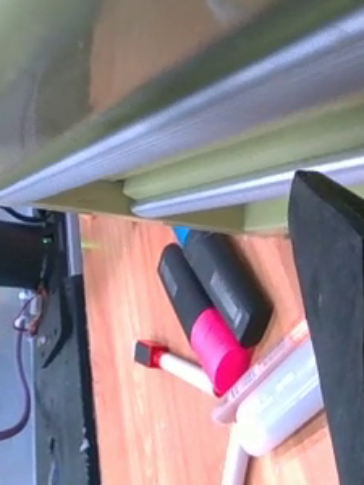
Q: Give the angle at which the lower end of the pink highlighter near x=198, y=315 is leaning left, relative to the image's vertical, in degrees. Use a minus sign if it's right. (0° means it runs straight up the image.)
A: -29
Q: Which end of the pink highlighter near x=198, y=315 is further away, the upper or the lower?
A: upper
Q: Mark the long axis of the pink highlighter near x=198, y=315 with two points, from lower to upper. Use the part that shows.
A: x=237, y=386 and x=161, y=248
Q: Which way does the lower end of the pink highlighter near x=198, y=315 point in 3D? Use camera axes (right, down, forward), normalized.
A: [0.31, 0.51, -0.80]
